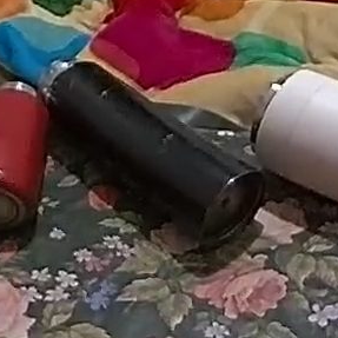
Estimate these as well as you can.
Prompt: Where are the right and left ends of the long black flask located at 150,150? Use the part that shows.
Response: 250,221 and 52,74

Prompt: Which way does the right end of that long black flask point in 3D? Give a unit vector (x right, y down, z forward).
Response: x=0.67, y=0.51, z=-0.54

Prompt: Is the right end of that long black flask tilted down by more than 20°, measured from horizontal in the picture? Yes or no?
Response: Yes.

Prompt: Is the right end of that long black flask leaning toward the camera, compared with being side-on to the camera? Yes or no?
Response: Yes.

